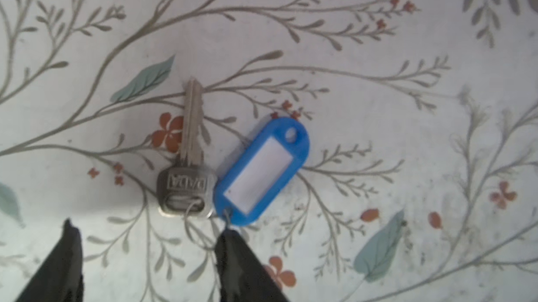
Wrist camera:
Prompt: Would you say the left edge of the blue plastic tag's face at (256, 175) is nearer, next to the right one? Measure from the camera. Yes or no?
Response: yes

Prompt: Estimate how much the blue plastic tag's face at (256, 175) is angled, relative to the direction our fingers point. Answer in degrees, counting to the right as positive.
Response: 5

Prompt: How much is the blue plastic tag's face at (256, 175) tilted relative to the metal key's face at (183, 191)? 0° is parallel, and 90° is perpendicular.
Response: 5°

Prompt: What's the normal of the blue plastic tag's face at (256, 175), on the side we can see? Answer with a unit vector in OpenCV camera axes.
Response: [0.44, 0.27, -0.86]

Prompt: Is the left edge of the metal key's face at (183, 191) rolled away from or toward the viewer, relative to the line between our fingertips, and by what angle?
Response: 3° toward

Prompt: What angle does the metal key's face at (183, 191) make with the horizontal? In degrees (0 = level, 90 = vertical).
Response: 4°

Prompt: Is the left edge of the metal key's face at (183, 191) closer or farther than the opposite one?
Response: closer

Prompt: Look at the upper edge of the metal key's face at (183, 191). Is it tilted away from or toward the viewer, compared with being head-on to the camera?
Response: toward

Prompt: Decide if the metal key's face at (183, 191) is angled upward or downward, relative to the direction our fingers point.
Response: up

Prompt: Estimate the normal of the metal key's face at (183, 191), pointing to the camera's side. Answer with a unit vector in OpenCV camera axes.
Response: [0.40, 0.35, -0.84]

